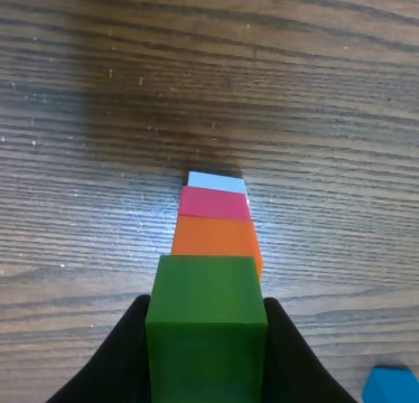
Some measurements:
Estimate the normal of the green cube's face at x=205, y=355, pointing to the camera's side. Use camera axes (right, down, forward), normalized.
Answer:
[0.02, 0.32, -0.95]
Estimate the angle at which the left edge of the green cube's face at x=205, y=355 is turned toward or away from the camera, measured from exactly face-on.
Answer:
1° toward the camera.
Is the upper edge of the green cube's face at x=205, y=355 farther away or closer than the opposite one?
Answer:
Closer.
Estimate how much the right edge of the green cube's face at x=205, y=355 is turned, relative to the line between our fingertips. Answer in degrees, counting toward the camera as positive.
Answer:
-1
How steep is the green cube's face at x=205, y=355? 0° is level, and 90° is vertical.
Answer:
3°.
